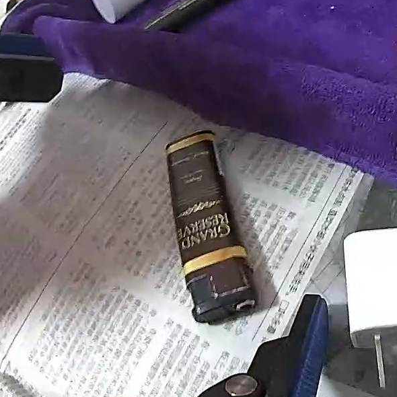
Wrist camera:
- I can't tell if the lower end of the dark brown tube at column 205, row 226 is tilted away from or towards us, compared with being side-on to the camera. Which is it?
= Towards.
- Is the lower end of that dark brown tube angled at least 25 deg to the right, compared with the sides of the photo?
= No.
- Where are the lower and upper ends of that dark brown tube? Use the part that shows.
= column 231, row 317 and column 186, row 134
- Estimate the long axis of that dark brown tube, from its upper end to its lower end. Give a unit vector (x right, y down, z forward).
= (0.17, 0.76, -0.63)
